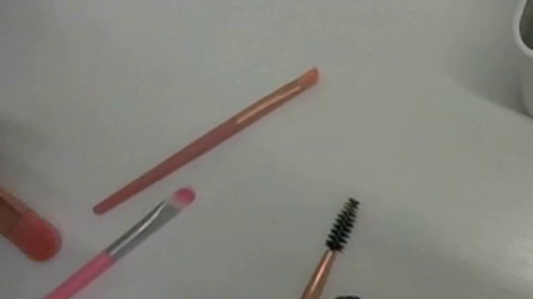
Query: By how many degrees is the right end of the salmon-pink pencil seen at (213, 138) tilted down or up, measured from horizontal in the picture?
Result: up by 32 deg
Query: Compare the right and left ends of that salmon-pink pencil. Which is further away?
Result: left
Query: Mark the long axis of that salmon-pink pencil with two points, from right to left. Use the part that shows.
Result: (319, 72) and (95, 212)
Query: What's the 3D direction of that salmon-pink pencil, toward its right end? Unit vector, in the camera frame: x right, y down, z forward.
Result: [0.81, -0.56, -0.17]
